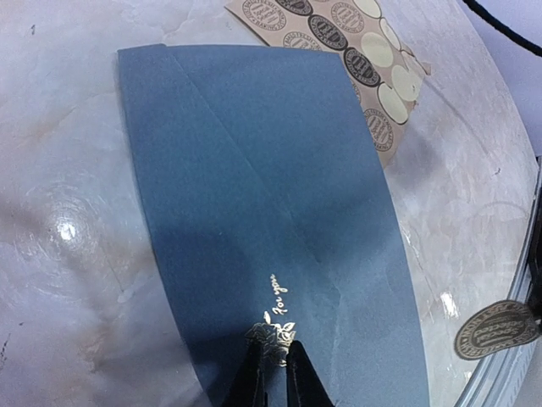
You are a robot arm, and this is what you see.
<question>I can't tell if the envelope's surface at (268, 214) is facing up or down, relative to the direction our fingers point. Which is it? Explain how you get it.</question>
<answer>Normal (right, down, forward): (0.45, -0.19, -0.87)
Fingers: (0.00, -0.44, 0.90)
Result: up</answer>
